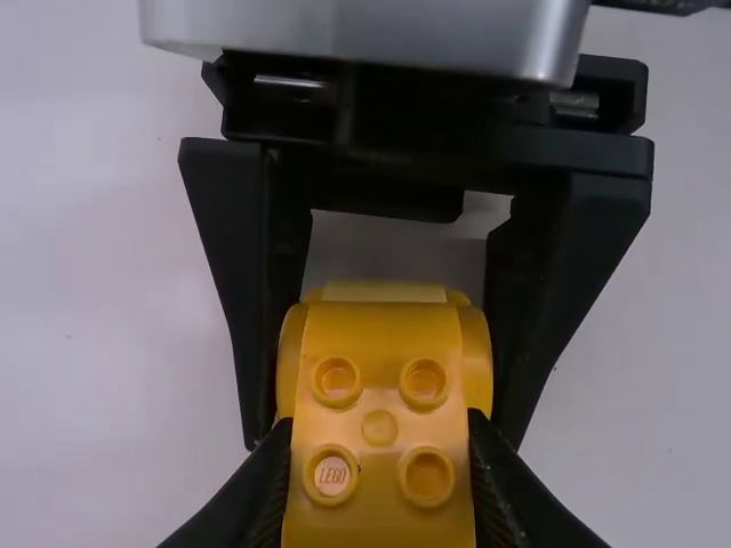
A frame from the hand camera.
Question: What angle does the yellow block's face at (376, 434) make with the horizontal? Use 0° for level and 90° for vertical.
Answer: 2 degrees.

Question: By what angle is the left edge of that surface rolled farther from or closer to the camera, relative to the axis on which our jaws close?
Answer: 1 degree closer.

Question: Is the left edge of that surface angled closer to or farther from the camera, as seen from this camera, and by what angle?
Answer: 1 degree closer.

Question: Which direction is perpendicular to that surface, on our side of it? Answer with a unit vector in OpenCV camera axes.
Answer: (-0.01, -0.47, -0.88)

